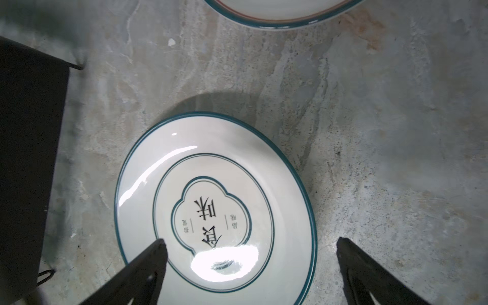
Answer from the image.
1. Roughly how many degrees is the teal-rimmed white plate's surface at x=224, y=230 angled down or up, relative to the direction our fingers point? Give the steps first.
Normal (right, down, forward): x=-0.32, y=0.05, z=-0.95
Fingers: x=0.02, y=-0.46, z=0.89
Result: 25° up.
